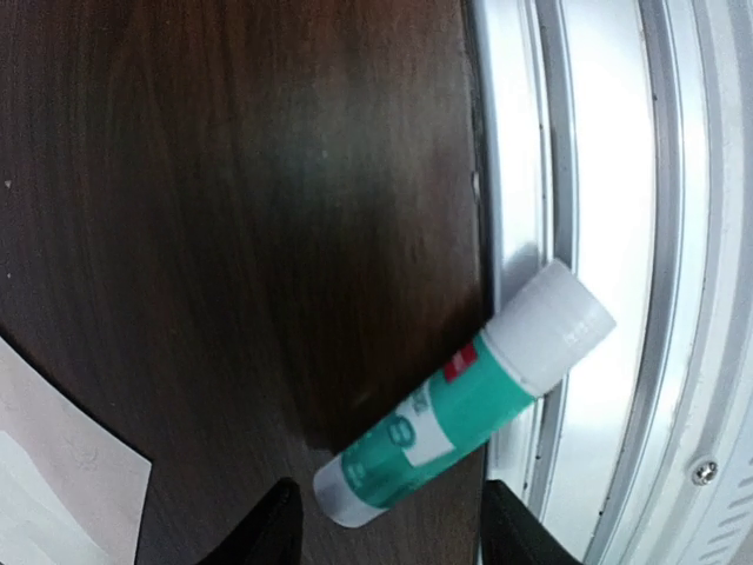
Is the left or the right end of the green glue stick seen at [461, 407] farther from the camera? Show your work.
Ends: right [588, 290]; left [323, 510]
Axis, left to right (right, down, forward): [0.68, -0.70, -0.24]
Result: Left.
